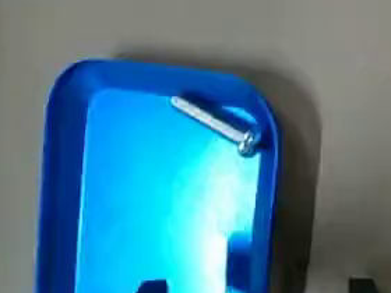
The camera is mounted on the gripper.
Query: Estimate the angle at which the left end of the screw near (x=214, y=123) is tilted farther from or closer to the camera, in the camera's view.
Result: Farther by 24 degrees
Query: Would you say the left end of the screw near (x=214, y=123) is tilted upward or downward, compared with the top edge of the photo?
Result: Up
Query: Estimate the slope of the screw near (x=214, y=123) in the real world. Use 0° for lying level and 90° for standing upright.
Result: 2 degrees
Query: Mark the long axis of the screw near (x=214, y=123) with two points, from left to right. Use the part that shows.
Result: (x=171, y=97) and (x=257, y=147)
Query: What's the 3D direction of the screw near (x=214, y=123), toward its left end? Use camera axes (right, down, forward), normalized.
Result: [-0.78, -0.48, 0.41]
